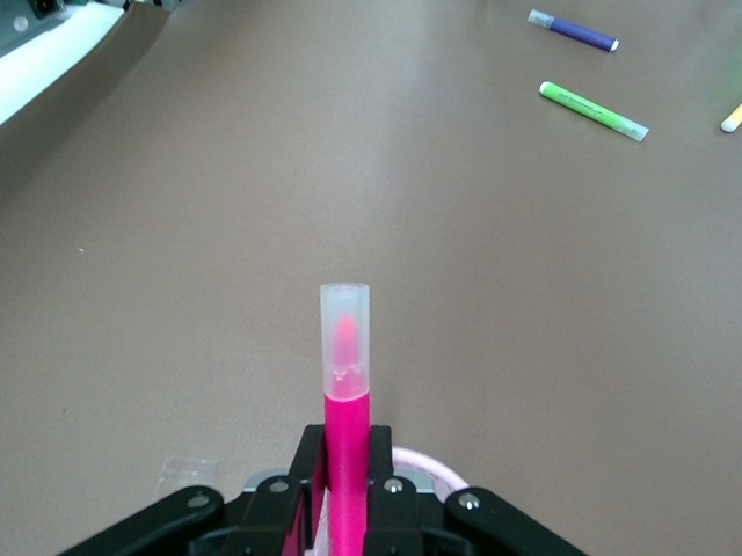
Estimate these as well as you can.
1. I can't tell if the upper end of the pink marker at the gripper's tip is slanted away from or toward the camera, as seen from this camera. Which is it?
Toward
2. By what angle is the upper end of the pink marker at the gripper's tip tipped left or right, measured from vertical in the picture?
1 degree left
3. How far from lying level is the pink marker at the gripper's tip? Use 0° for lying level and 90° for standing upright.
43 degrees
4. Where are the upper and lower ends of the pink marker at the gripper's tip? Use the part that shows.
345,284 and 348,555
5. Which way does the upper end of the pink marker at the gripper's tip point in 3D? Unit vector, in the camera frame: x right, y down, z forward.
x=0.00, y=-0.99, z=-0.11
